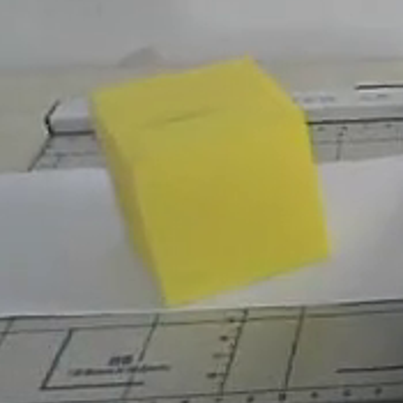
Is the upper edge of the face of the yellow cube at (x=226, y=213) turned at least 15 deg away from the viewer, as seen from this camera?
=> No.
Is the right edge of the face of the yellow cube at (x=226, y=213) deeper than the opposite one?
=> Yes.
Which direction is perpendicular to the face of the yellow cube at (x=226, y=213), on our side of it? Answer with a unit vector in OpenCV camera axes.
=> x=0.26, y=0.40, z=-0.88
